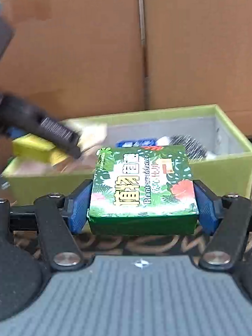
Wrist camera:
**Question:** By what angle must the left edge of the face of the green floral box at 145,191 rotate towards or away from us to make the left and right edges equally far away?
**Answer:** Turn it 4 degrees towards us.

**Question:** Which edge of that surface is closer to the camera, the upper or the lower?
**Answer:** Lower.

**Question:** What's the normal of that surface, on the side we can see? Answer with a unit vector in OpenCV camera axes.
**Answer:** x=-0.10, y=-0.69, z=-0.72

